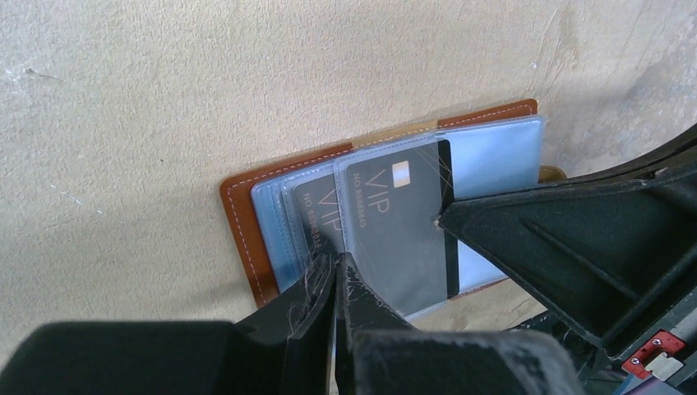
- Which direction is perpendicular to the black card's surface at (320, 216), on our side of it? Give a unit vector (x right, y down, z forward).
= (0.37, 0.27, -0.89)
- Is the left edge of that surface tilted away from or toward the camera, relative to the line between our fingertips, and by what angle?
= 22 degrees toward.
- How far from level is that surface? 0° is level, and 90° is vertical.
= 3 degrees.
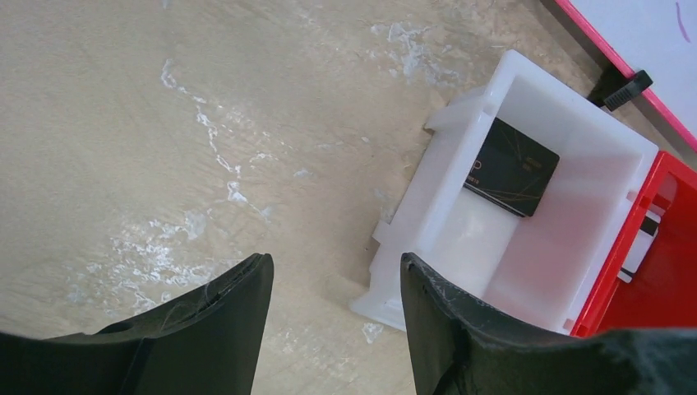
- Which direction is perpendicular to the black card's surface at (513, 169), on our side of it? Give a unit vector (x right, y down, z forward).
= (0.16, 0.13, -0.98)
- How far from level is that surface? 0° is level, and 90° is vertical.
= 2 degrees.
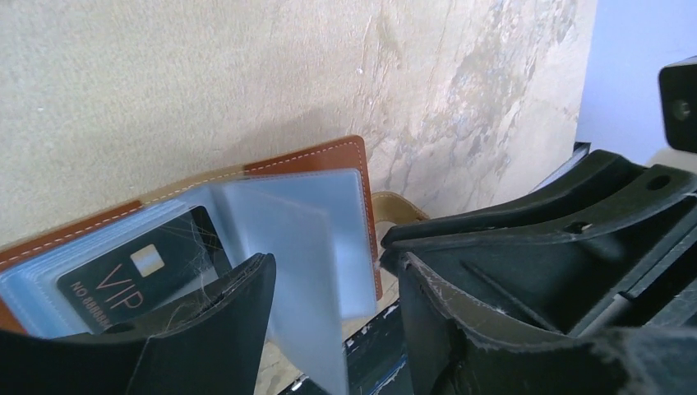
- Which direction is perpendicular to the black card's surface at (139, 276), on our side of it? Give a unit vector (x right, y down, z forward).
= (0.70, 0.16, -0.70)
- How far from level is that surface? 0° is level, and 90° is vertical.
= 5 degrees.
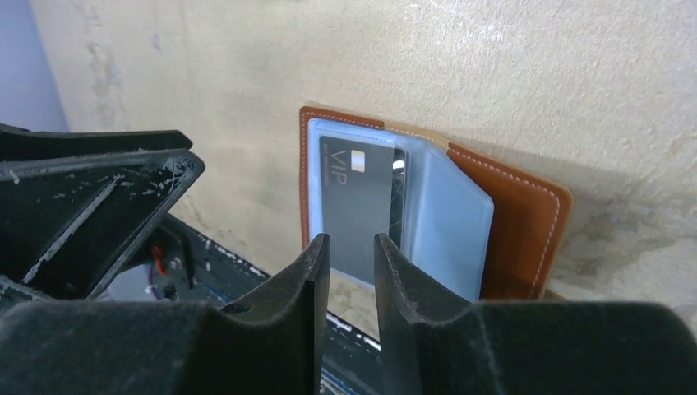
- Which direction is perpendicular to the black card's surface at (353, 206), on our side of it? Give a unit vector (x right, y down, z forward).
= (-0.60, 0.33, -0.73)
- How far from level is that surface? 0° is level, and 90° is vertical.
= 3 degrees.
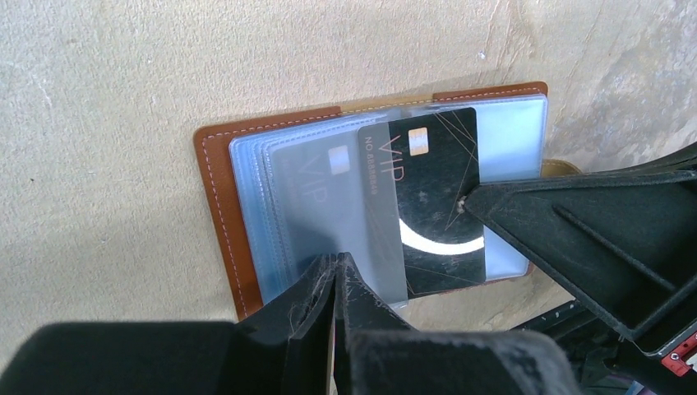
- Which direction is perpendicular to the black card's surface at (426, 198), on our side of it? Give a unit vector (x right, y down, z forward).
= (0.20, 0.30, -0.93)
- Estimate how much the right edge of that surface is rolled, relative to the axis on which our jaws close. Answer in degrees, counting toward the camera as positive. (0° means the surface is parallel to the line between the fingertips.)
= -12
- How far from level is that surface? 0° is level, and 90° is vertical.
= 11 degrees.
